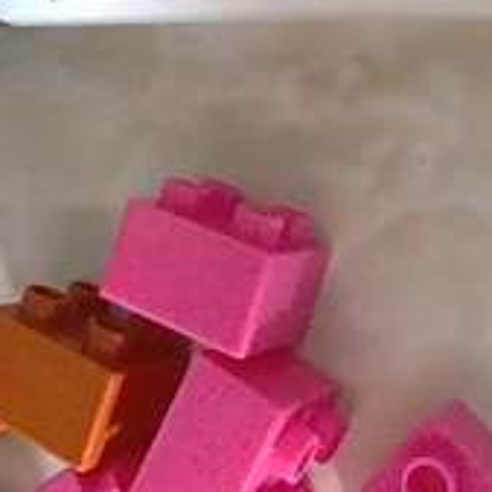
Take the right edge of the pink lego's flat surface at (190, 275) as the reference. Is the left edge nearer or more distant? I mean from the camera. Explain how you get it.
Normal (right, down, forward): x=-0.39, y=0.00, z=-0.92
Result: More distant
